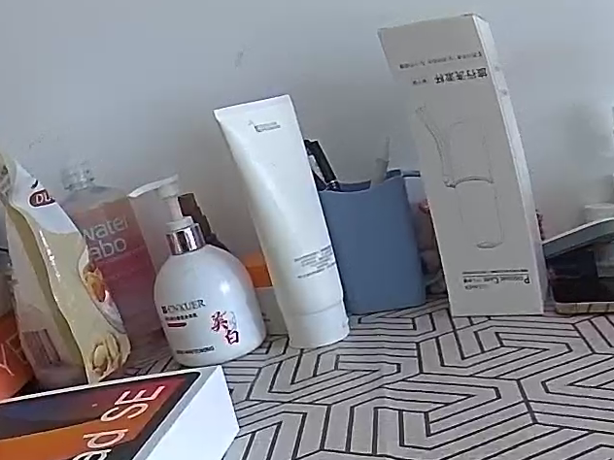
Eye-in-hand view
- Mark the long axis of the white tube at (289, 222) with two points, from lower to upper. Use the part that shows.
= (319, 346) and (254, 101)
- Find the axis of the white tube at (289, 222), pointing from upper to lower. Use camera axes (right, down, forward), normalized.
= x=0.22, y=0.97, z=0.08
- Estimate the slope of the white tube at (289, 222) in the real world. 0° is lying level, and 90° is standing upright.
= 86°
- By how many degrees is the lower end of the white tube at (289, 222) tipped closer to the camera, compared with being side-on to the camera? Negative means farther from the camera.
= -4
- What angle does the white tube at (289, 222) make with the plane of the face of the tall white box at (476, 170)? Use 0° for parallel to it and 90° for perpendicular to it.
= 4°
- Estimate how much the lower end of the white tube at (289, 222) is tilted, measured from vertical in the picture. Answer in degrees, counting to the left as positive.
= -15
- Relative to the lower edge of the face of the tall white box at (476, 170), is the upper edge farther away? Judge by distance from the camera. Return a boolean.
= false
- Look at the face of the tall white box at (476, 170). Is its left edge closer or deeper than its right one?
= deeper
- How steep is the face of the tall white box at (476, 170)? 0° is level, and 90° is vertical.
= 90°
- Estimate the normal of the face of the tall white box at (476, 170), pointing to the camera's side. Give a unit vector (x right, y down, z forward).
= x=-0.36, y=0.24, z=-0.90
